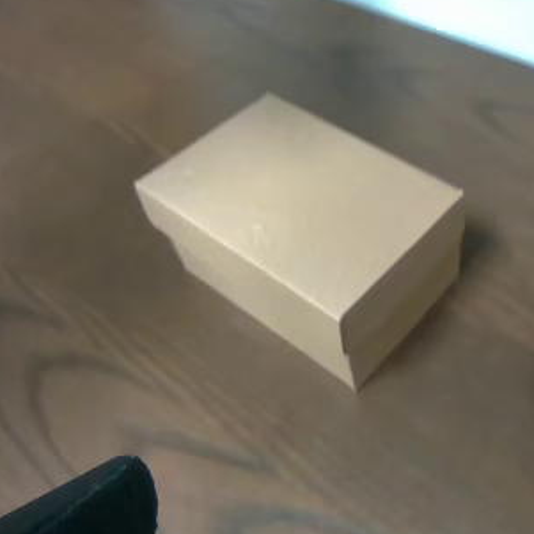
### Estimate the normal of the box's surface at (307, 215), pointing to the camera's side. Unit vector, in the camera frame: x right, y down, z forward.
(-0.20, -0.62, -0.76)

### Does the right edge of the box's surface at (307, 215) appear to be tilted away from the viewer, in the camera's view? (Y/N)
N

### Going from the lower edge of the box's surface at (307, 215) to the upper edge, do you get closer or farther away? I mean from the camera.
farther away

